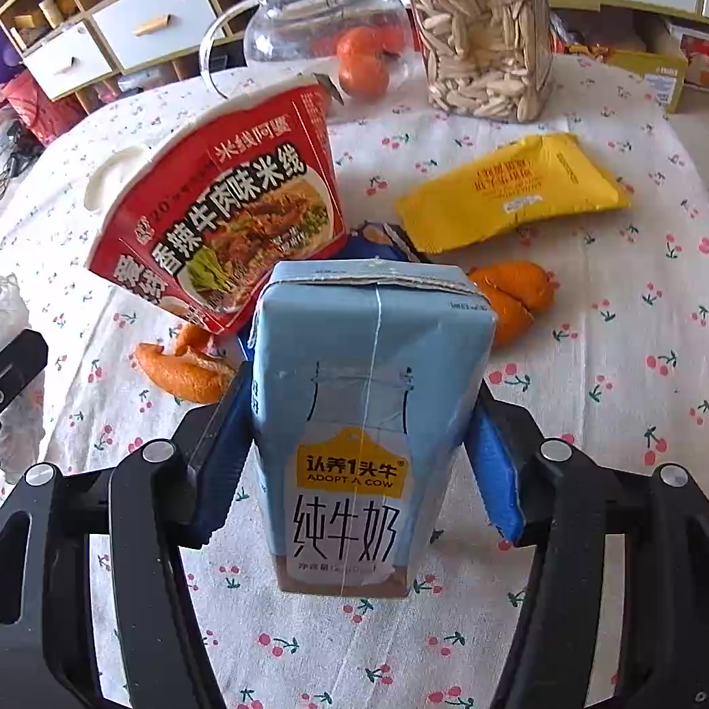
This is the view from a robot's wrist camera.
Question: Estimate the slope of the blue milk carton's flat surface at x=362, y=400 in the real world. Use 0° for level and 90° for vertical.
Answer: 50 deg

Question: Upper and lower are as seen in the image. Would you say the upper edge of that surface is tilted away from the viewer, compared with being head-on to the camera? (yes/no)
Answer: No

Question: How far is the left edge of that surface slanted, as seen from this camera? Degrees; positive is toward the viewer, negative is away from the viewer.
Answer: 2

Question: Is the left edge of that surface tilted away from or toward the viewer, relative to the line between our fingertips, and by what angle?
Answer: 1 deg toward

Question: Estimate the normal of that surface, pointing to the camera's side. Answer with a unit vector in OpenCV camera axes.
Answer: [0.01, 0.44, -0.90]

